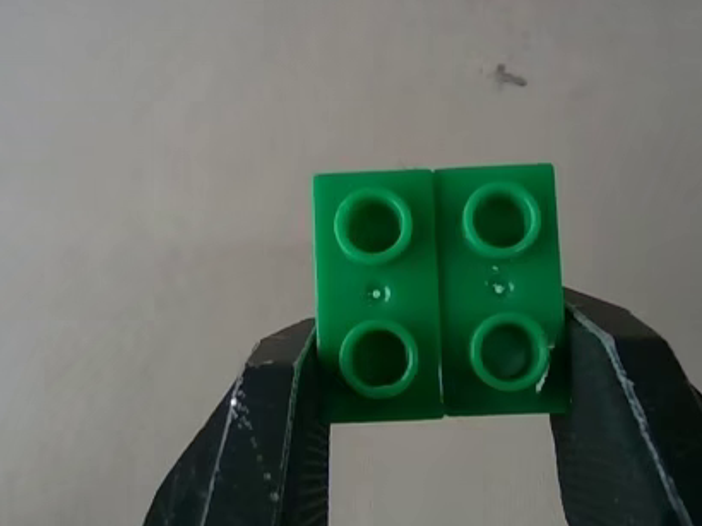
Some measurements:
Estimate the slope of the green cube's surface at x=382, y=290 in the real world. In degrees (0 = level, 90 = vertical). 17°
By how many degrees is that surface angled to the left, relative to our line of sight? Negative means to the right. 3
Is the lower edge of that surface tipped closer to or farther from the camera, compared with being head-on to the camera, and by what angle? 0°
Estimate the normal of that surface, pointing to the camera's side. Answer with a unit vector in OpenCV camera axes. x=-0.10, y=-0.05, z=-0.99
